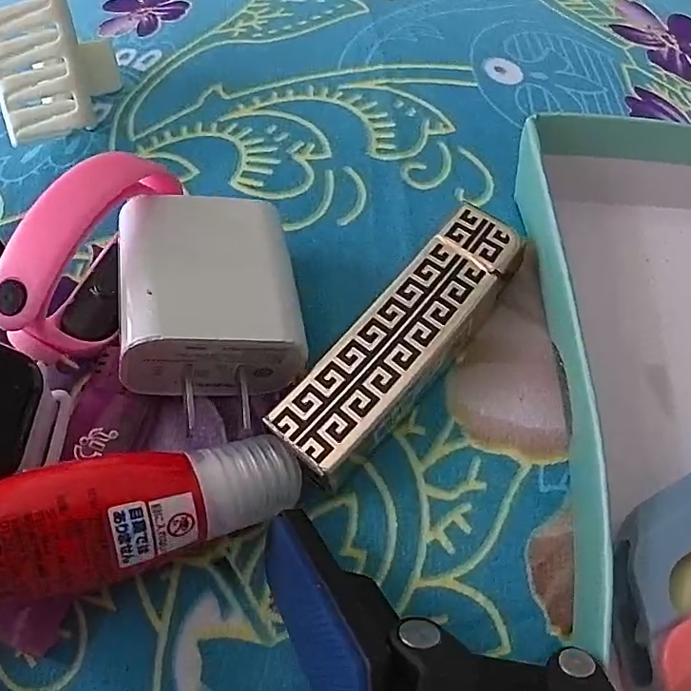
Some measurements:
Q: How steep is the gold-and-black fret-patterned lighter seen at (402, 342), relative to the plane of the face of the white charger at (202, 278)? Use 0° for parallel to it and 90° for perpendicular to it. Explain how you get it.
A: Ends: upper (501, 219); lower (295, 459)
Axis, lower to upper (right, down, forward): x=0.64, y=-0.67, z=0.38
Other normal: x=0.37, y=-0.46, z=-0.80
Result: 14 degrees
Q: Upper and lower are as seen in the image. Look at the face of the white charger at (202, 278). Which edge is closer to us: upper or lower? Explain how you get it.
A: Normal (right, down, forward): x=0.37, y=-0.46, z=-0.80
Result: the lower edge
